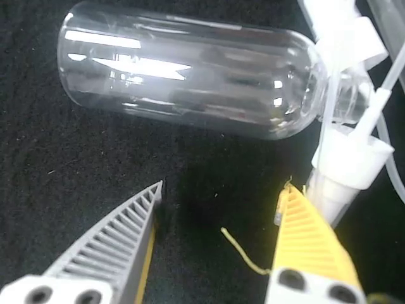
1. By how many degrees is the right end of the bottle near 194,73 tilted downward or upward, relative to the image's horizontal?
10 deg down
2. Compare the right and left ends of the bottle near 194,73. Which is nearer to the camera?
right
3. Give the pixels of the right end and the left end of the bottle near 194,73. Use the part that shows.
325,96 and 57,48
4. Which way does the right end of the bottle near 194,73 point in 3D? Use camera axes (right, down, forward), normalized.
[0.98, 0.20, -0.07]
